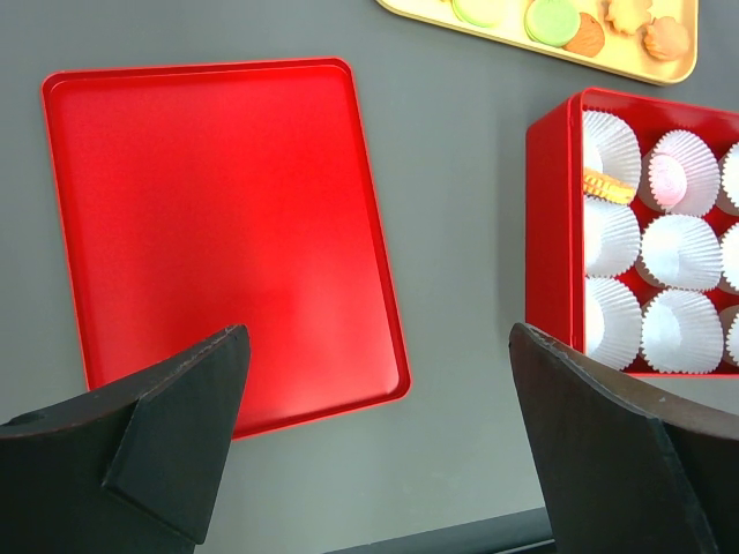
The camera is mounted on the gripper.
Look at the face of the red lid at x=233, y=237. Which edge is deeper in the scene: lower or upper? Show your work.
Normal (right, down, forward): x=0.23, y=-0.09, z=-0.97
Result: the upper edge
